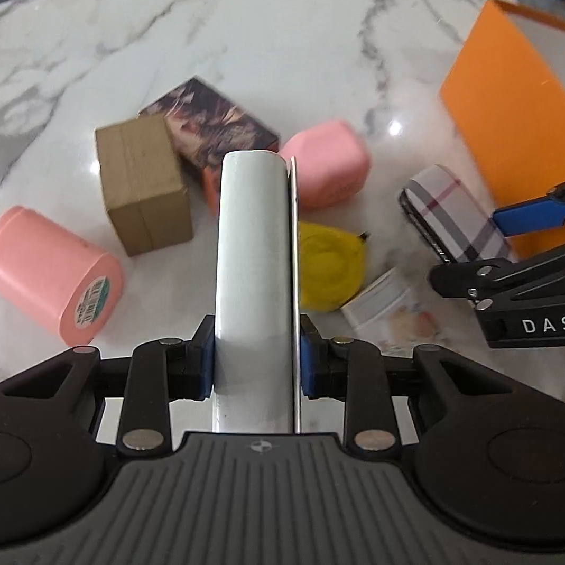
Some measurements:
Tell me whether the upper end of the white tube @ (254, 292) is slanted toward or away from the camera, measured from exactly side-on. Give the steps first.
Ends: upper (255, 150); lower (254, 433)
Axis, lower to upper (right, down, forward): x=-0.02, y=-0.97, z=0.25
Result: away

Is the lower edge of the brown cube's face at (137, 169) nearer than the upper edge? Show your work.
Normal (right, down, forward): x=0.12, y=-0.33, z=-0.94
Result: yes

